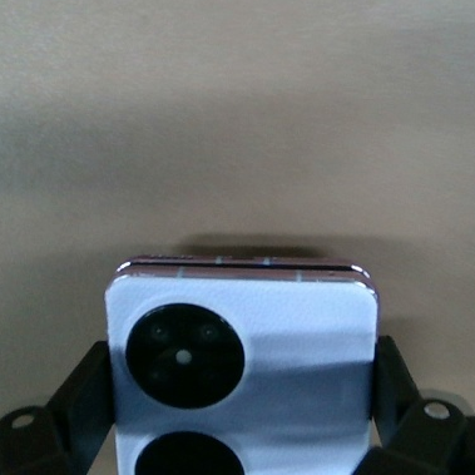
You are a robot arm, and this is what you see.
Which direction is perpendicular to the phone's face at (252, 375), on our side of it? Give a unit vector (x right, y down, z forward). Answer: (-0.06, 0.28, -0.96)
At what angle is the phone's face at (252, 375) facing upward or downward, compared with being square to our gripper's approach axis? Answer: down by 3°
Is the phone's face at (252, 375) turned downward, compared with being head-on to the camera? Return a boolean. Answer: true
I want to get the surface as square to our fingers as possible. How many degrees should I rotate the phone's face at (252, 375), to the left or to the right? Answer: turn it left by 1°
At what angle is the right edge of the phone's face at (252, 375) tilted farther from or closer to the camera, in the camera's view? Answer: closer by 2°
